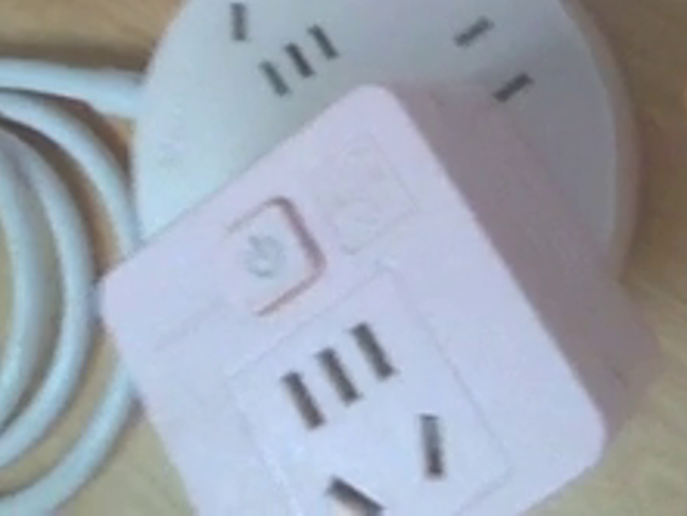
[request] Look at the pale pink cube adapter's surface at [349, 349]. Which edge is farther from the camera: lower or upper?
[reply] the lower edge
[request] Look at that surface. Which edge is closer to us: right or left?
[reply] the right edge
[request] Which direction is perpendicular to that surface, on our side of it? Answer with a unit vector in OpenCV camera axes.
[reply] x=-0.35, y=0.12, z=-0.93
